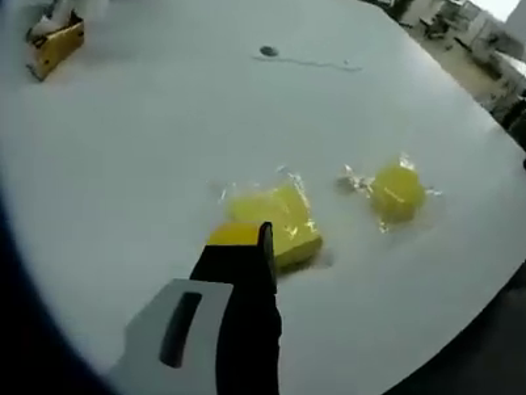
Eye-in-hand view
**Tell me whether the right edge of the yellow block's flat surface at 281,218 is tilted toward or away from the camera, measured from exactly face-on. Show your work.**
Normal (right, down, forward): (0.13, -0.53, -0.84)
Result: Away from the camera.

